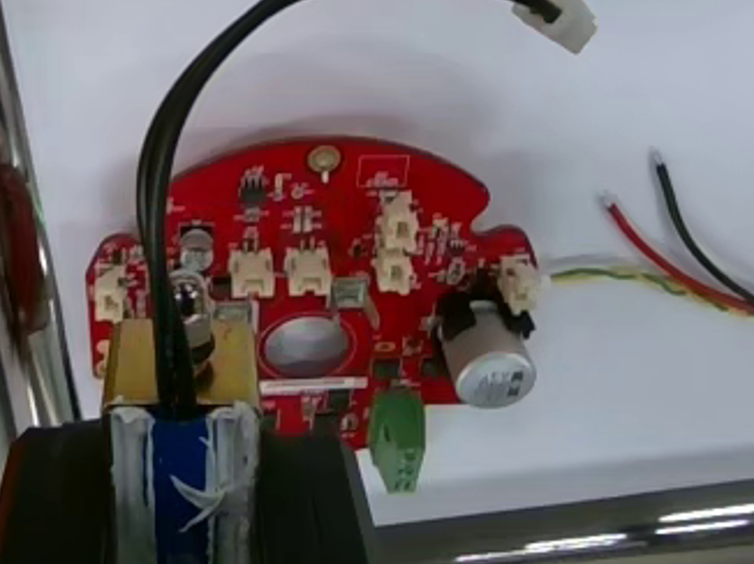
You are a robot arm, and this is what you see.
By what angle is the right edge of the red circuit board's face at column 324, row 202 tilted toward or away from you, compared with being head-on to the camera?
away by 11 deg
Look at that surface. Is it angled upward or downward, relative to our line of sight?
down
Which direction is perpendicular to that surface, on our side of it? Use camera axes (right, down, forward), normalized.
x=0.19, y=0.69, z=-0.70
